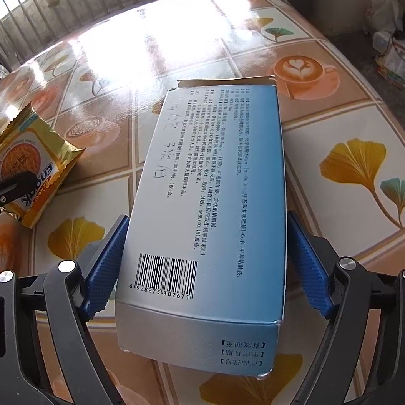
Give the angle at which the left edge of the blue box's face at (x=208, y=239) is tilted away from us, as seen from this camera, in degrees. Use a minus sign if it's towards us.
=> 10
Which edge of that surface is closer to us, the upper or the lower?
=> lower
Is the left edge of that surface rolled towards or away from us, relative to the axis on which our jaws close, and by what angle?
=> away by 9 degrees
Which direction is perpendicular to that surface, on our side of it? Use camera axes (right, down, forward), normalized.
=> (-0.19, -0.39, -0.90)
